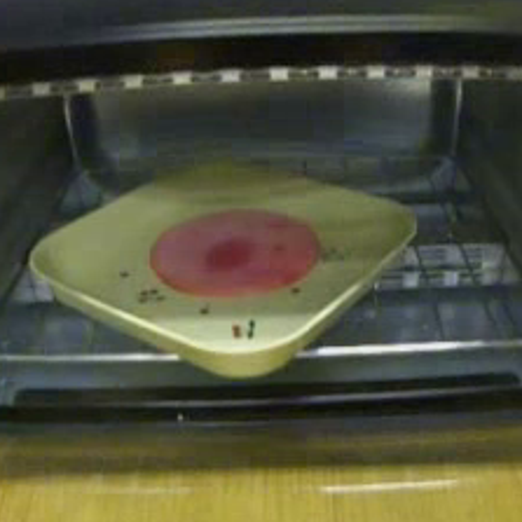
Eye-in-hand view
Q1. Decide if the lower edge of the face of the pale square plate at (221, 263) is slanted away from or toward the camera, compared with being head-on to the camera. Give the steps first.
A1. Normal (right, down, forward): x=-0.04, y=-0.84, z=-0.54
Result: Toward the camera.

